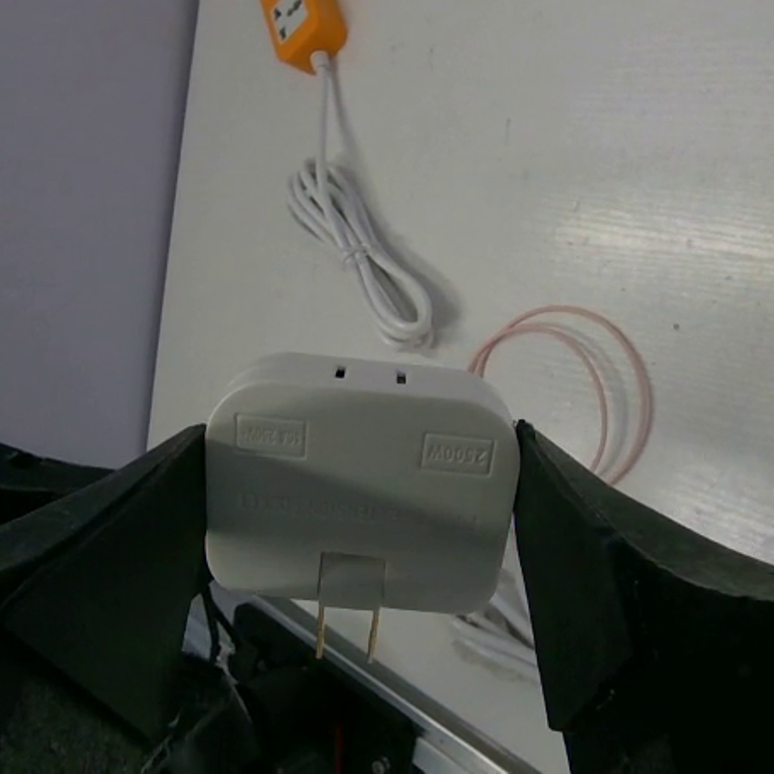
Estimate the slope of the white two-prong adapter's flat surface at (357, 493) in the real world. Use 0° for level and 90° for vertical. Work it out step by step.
Normal (right, down, forward): x=-0.02, y=0.37, z=-0.93
Up: x=-0.65, y=0.04, z=-0.76
Result: 43°.
